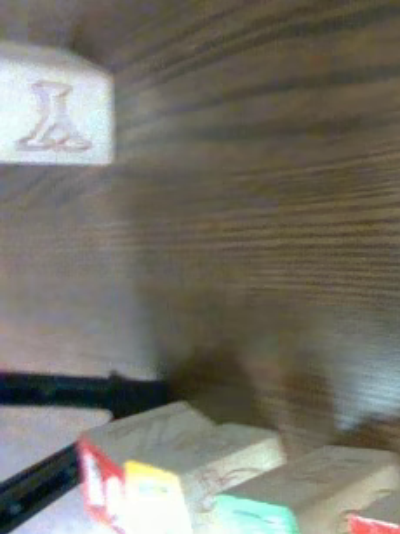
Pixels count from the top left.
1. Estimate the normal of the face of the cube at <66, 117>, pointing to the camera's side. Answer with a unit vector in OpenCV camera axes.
[0.45, 0.34, -0.83]
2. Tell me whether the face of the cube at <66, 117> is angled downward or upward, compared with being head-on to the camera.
down
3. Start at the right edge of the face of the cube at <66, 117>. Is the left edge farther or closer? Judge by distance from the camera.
closer
